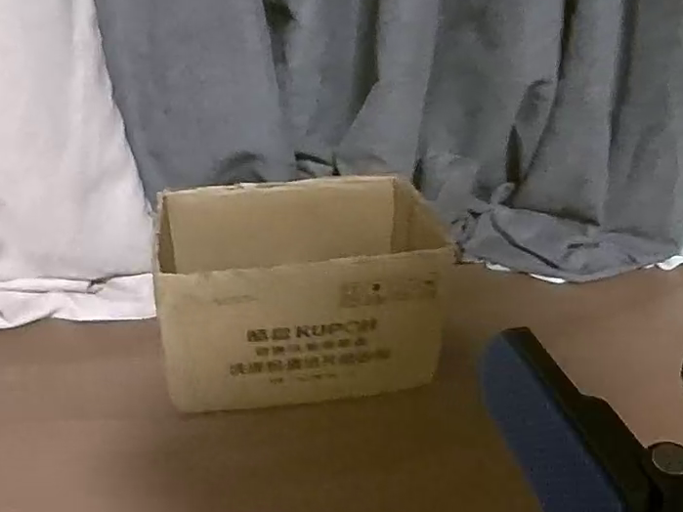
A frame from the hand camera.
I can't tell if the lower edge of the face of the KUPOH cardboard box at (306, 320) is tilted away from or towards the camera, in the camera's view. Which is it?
Away
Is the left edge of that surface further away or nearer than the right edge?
Nearer
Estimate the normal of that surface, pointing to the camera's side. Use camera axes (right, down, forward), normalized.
(0.21, 0.54, -0.81)
